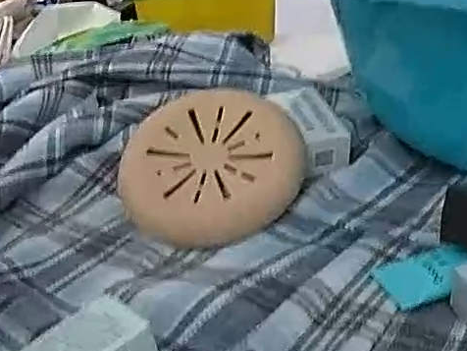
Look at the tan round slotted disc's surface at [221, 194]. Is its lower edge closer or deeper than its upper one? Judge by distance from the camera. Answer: closer
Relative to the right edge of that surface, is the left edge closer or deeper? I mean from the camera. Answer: deeper
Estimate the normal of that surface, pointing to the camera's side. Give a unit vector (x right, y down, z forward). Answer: [-0.13, -0.53, -0.84]
